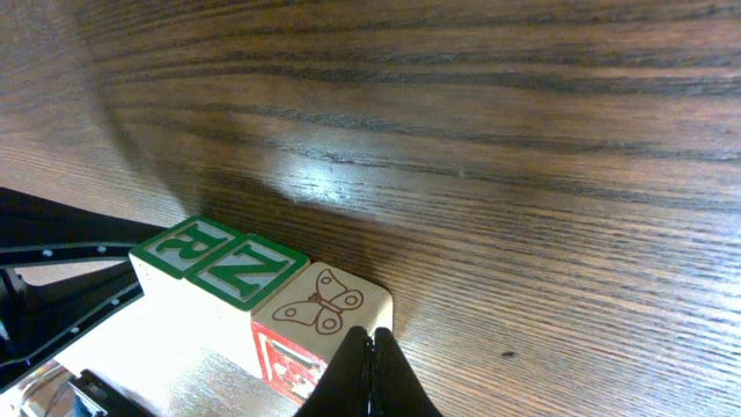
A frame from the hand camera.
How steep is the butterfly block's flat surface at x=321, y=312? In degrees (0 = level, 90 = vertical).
88 deg
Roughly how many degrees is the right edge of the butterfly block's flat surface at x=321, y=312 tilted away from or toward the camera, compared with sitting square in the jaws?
0 deg
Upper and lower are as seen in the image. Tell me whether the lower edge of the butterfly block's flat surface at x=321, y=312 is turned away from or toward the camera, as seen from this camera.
toward
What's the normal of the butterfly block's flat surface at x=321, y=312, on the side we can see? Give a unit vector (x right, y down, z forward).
(0.01, -0.84, -0.55)
